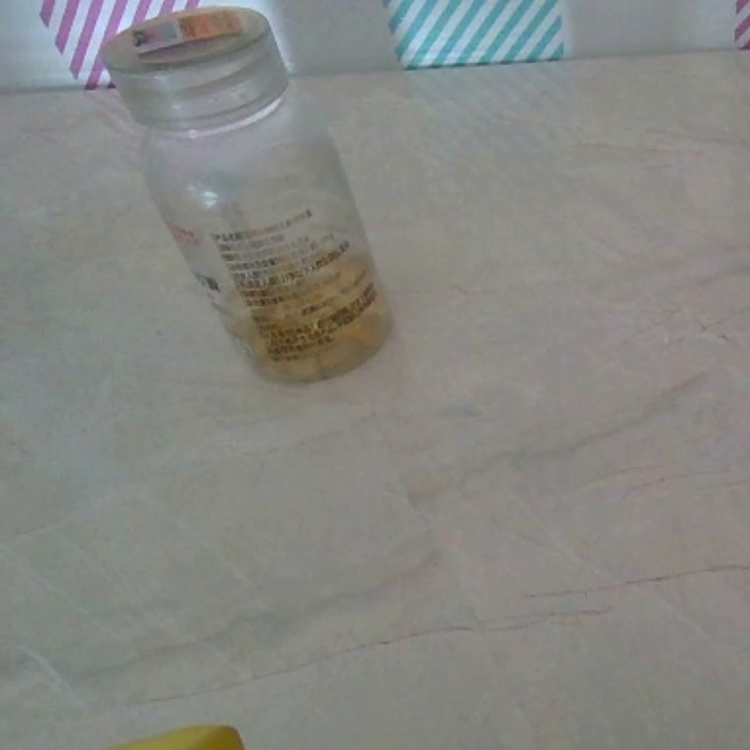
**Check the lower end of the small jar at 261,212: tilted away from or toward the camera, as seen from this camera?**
Away from the camera.

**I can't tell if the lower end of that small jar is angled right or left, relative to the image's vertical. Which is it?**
Right.

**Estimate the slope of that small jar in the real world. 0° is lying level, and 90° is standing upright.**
83 degrees.

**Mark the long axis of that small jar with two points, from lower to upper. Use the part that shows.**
334,375 and 172,13

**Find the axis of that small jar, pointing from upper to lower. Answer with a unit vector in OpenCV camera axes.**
(0.30, 0.80, 0.53)

